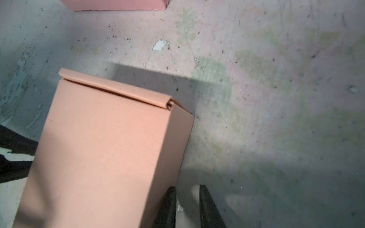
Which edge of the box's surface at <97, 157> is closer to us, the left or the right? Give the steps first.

Normal (right, down, forward): (-0.30, -0.19, -0.94)
Result: the right edge

